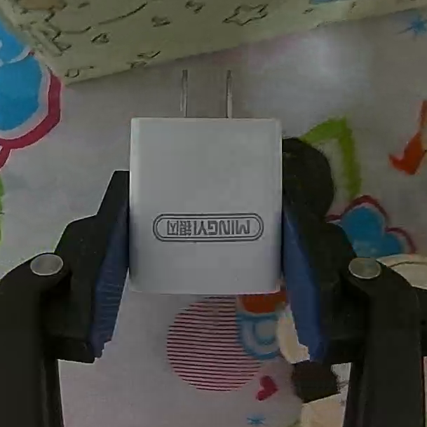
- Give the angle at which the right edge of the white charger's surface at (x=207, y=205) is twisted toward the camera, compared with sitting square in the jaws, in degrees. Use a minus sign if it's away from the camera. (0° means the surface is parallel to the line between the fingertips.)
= 2
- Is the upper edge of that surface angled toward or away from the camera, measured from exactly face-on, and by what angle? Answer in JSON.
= {"direction": "toward", "degrees": 1}
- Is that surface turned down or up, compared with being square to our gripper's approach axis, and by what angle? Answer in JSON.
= {"direction": "up", "degrees": 32}
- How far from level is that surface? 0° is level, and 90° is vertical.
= 1 deg
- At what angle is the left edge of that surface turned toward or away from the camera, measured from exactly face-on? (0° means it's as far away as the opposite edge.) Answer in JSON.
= {"direction": "none", "degrees": 0}
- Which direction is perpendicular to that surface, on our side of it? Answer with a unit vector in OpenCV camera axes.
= (0.02, 0.04, -1.00)
